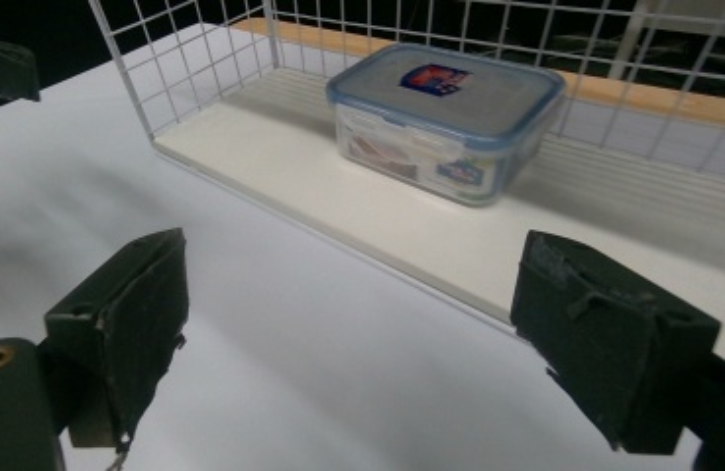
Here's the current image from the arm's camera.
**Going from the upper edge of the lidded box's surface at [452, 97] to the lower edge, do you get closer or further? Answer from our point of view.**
Closer.

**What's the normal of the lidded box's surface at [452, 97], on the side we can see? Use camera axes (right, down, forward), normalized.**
[-0.03, -0.70, -0.72]

